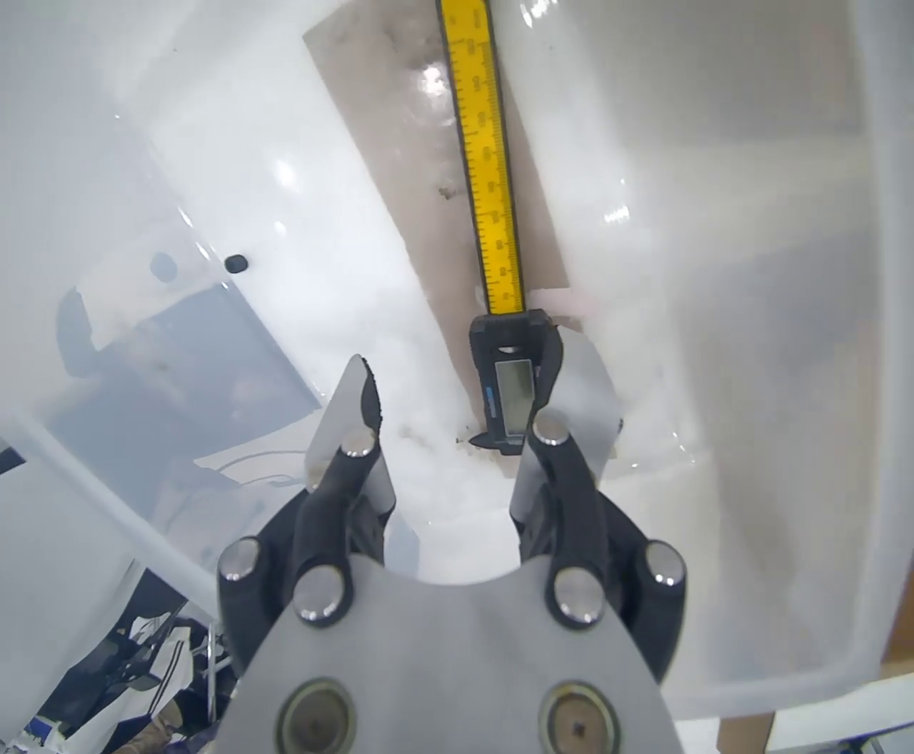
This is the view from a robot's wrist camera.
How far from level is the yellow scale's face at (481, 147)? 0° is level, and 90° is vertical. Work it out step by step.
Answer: Normal (right, down, forward): x=-0.06, y=0.52, z=-0.85
Up: x=-0.14, y=0.52, z=-0.84
Result: 5°
